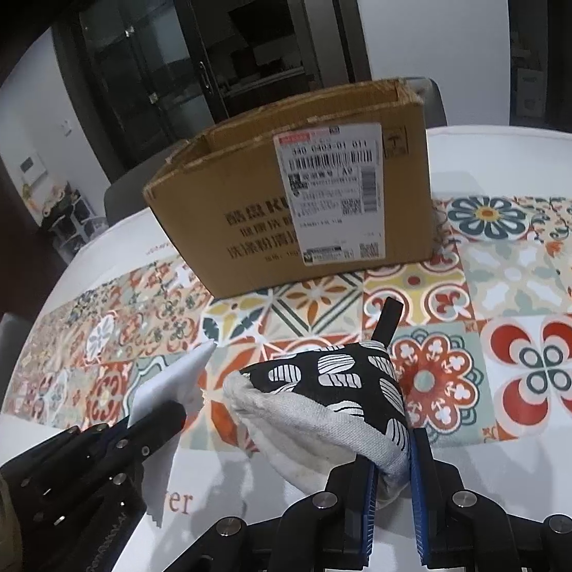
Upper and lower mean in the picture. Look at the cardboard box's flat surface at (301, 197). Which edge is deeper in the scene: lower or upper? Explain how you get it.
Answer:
Normal (right, down, forward): [-0.12, 0.72, -0.69]
Result: lower
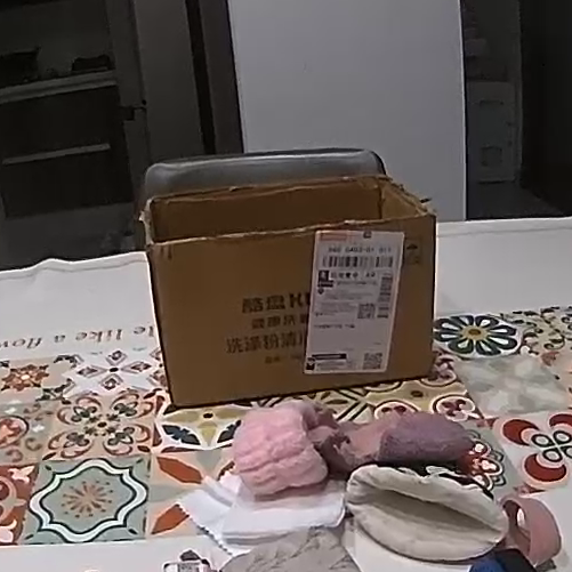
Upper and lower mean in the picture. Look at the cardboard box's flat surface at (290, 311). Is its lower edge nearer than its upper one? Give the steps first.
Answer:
Normal (right, down, forward): [0.17, 0.39, -0.91]
Result: no
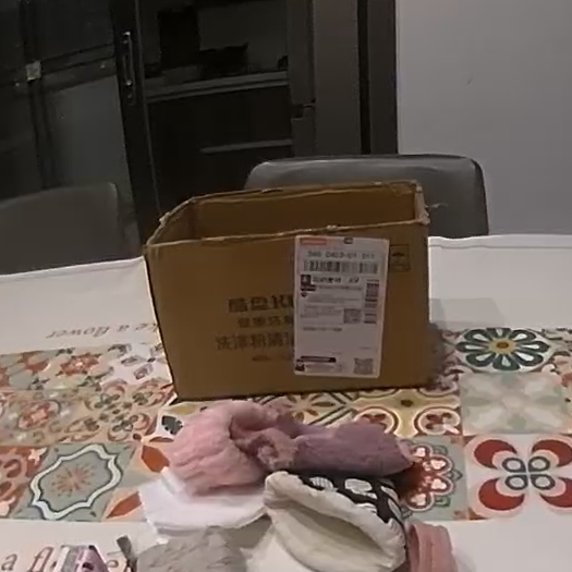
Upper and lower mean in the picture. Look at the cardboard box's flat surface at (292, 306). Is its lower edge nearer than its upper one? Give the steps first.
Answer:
Normal (right, down, forward): [-0.13, 0.40, -0.91]
Result: no
